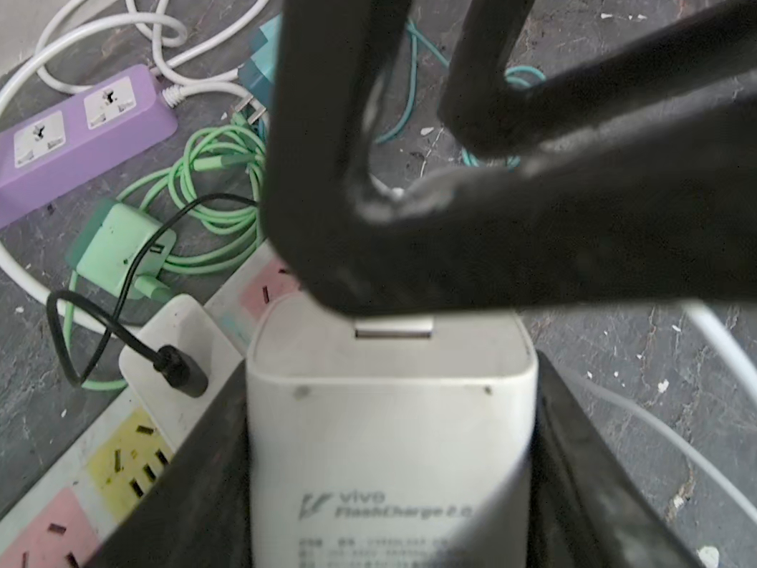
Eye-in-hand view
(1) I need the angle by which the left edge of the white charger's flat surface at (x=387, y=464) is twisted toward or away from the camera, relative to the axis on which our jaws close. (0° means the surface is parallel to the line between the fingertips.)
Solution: 0 degrees
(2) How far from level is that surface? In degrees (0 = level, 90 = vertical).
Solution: 44 degrees
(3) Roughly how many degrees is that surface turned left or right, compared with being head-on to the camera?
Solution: 0 degrees
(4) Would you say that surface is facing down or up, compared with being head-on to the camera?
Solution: down
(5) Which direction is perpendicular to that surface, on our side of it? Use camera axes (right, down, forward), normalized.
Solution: x=-0.01, y=0.40, z=-0.92
